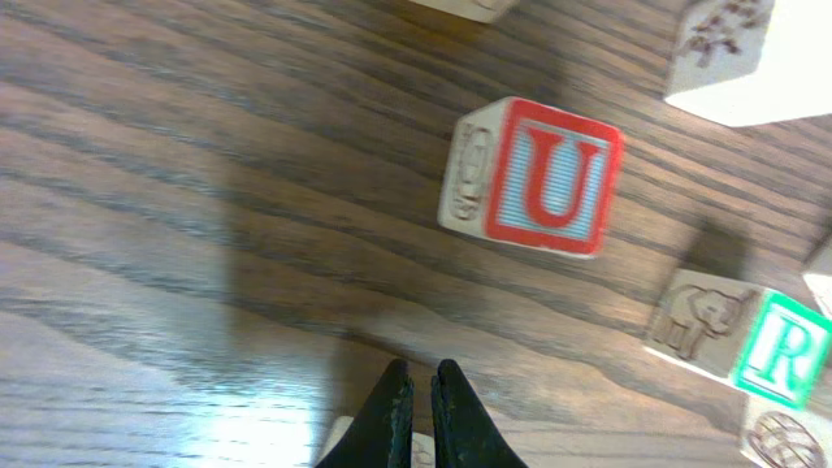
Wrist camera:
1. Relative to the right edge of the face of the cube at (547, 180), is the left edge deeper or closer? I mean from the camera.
Closer.
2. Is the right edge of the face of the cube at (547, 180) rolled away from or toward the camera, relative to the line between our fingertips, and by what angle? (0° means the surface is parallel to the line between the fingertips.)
Away by 14 deg.
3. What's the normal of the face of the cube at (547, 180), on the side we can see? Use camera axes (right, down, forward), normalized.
x=0.23, y=0.13, z=-0.96
